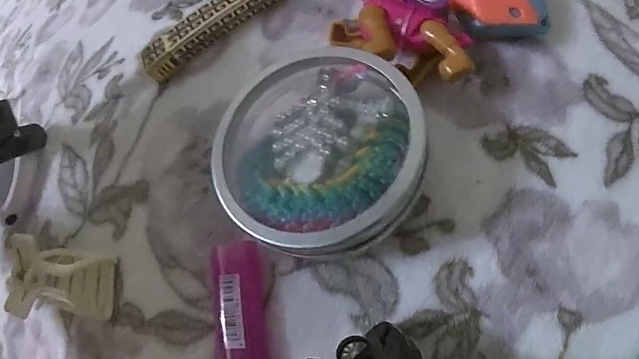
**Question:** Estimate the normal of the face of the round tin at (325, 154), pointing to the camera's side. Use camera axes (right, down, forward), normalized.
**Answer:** [-0.29, -0.37, -0.88]

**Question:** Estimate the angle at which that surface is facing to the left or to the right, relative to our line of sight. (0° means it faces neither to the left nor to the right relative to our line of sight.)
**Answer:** 18 degrees left.

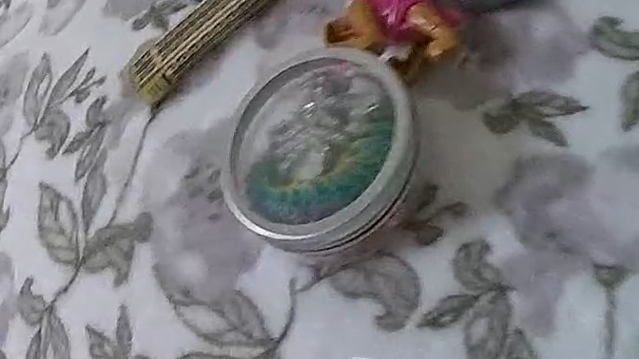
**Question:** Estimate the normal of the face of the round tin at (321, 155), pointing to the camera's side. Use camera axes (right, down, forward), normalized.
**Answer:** [-0.41, -0.46, -0.79]

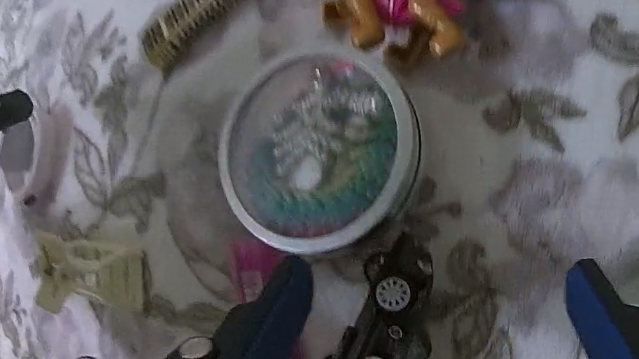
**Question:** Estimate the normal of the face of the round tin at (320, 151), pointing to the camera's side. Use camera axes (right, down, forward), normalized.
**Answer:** [-0.42, -0.20, -0.89]

